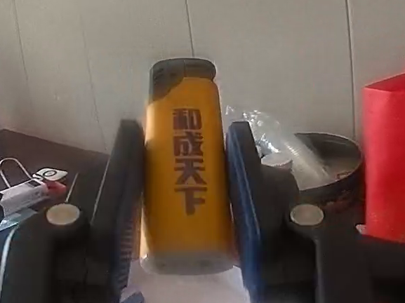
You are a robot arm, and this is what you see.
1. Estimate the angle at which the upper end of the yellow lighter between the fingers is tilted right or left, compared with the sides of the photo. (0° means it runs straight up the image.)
0 degrees.
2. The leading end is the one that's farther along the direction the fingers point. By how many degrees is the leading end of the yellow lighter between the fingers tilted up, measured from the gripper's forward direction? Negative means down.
30
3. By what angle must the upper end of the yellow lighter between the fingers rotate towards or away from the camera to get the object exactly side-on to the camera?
Turn it towards the camera by 27 degrees.
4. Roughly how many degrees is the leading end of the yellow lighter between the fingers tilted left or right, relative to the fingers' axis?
0 degrees.
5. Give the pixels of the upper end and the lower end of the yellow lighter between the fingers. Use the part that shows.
(184, 58) and (184, 274)
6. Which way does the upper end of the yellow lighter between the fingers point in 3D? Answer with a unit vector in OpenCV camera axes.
x=-0.03, y=-0.89, z=0.46
